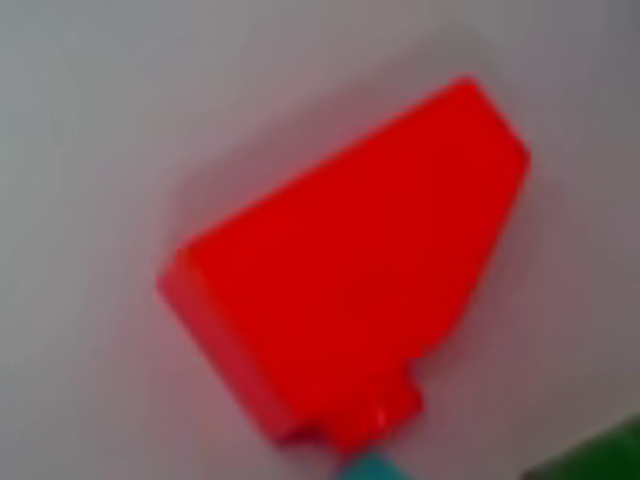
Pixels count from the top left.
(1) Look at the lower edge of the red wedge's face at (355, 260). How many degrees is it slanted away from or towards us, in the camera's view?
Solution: 10° towards us
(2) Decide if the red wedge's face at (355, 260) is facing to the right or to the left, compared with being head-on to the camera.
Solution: To the right
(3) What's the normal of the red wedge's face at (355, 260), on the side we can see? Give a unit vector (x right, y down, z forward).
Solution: [0.21, -0.18, -0.96]
